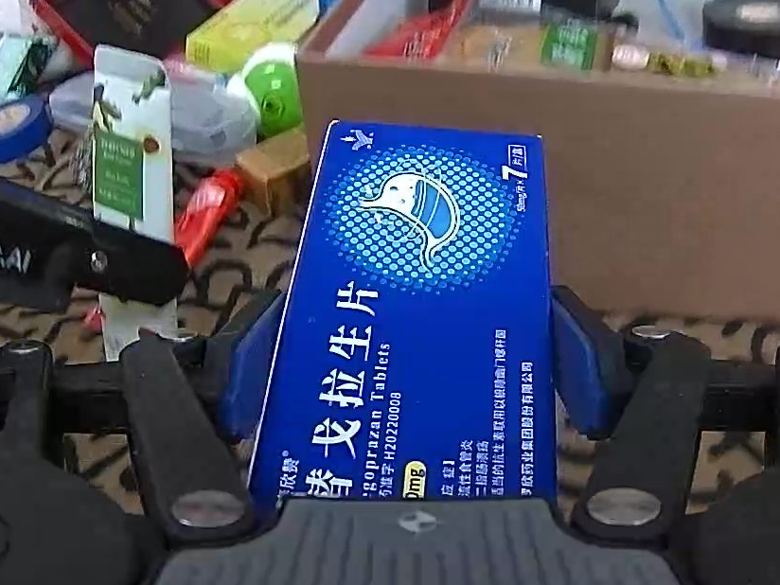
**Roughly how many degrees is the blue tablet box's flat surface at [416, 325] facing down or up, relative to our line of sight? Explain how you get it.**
Normal (right, down, forward): [-0.02, -0.56, -0.83]
Result: 31 degrees up

